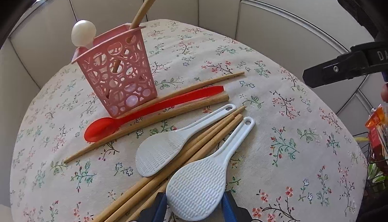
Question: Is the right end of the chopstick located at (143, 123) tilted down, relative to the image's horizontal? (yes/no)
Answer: no

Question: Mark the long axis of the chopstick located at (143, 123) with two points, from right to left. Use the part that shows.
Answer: (228, 96) and (64, 162)

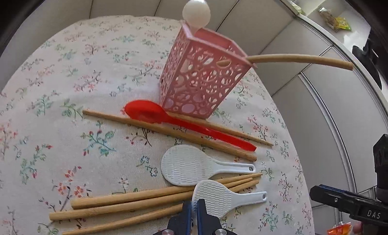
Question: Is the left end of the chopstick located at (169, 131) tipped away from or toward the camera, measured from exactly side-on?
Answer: toward the camera

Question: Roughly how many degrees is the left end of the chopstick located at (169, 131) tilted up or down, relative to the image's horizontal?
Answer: up by 15 degrees

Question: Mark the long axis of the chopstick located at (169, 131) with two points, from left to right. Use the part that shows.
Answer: (82, 111) and (257, 158)

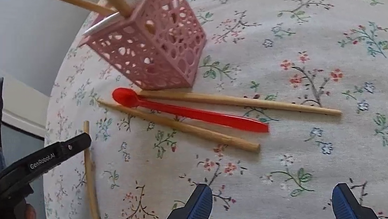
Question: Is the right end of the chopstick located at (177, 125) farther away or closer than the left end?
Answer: closer

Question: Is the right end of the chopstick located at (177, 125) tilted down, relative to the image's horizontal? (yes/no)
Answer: yes

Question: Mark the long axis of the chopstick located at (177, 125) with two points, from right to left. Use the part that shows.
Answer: (260, 148) and (97, 100)

